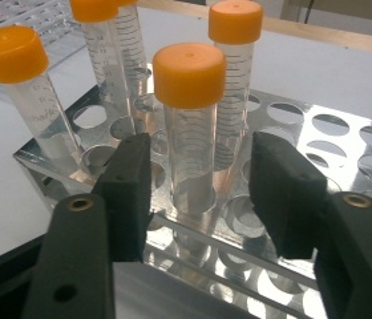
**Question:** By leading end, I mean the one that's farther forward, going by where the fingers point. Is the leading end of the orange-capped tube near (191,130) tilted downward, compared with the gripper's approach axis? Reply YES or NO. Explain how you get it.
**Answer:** Ends: lower (192,213); upper (190,43)
Axis, upper to lower (right, down, forward): x=0.02, y=0.73, z=0.68
Fingers: x=-0.02, y=-0.31, z=0.95
Result: YES

